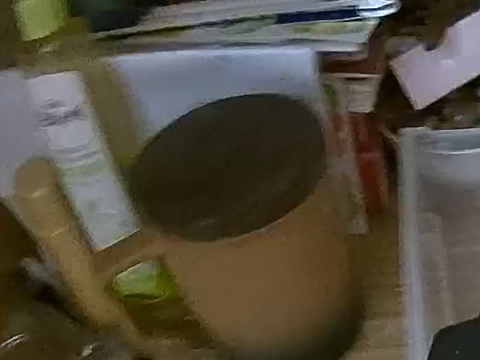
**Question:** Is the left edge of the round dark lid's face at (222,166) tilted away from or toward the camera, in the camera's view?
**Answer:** away from the camera

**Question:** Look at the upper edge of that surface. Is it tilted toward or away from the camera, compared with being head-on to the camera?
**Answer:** away from the camera

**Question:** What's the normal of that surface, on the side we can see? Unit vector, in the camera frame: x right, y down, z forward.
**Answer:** (-0.27, -0.76, -0.60)

